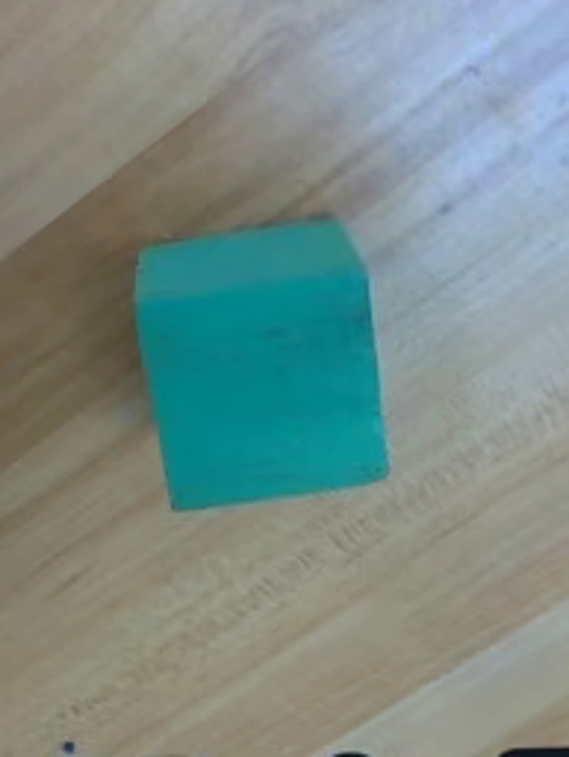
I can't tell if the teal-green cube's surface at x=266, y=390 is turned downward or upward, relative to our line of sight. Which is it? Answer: Down.
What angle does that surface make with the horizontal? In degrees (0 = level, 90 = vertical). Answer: 1°.
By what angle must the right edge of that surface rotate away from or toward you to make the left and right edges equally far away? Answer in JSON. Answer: {"turn": "toward", "degrees": 4}
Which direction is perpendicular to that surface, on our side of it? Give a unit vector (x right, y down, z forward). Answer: x=0.09, y=0.33, z=-0.94
